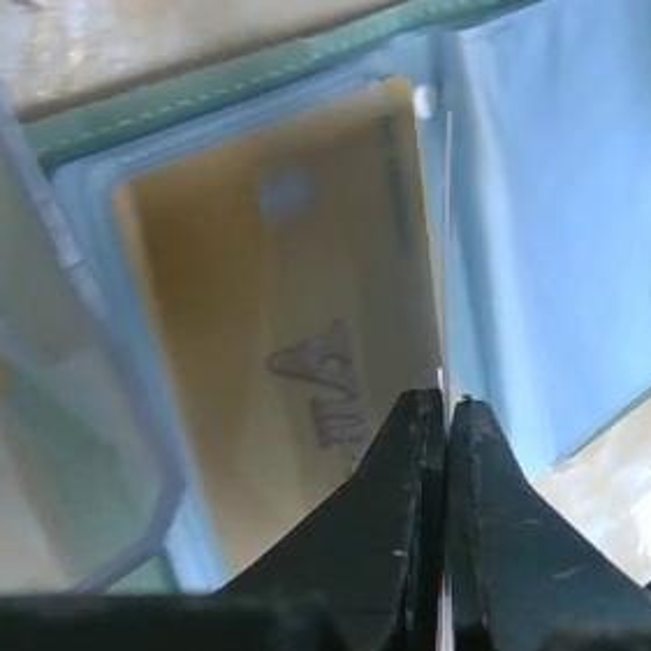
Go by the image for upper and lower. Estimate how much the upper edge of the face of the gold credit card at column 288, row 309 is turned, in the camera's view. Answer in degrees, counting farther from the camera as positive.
-16
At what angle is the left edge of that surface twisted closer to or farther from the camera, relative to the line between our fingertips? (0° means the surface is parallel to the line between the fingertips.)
Closer by 40 degrees.
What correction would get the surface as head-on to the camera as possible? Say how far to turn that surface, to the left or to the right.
Turn it left by 32 degrees.
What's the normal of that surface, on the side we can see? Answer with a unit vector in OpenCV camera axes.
x=0.55, y=0.25, z=-0.80
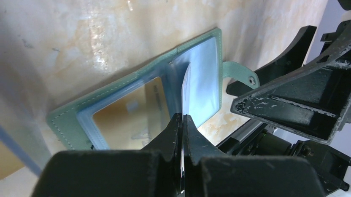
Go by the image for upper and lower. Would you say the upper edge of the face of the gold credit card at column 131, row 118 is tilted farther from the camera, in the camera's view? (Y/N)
N
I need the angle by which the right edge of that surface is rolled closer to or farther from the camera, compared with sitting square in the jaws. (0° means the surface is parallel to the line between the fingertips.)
Farther by 45 degrees.
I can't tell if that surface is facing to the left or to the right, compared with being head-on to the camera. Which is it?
Right.
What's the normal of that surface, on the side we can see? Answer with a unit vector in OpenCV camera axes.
x=0.68, y=0.36, z=-0.64
